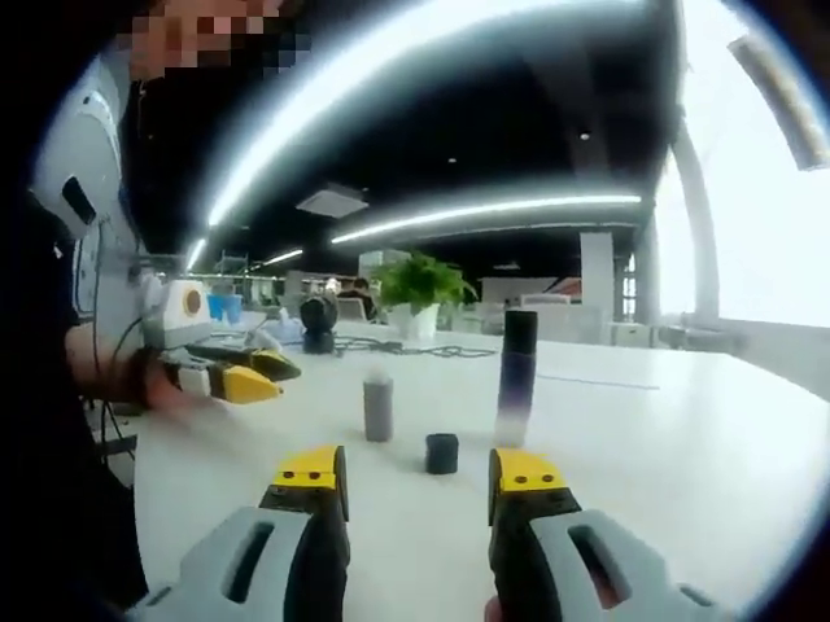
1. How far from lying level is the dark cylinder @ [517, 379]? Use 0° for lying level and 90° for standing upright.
89°
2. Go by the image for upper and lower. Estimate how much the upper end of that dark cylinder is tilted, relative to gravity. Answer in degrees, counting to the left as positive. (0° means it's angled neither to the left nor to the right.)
1
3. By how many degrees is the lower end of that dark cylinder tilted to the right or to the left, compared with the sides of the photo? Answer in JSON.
{"direction": "left", "degrees": 5}
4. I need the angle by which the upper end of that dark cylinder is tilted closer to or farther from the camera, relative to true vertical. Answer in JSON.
{"direction": "farther", "degrees": 1}
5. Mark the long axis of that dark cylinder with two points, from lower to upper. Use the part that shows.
[508, 446] and [521, 310]
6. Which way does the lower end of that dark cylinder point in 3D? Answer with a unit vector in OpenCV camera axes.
(-0.03, 1.00, 0.00)
